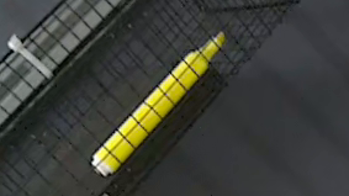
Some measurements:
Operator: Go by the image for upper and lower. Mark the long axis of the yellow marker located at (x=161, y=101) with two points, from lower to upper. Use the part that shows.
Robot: (x=97, y=171) and (x=223, y=35)
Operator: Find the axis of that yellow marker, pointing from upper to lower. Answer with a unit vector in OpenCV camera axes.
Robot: x=-0.65, y=0.69, z=-0.33
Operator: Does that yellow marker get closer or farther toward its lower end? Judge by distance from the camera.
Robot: Closer.
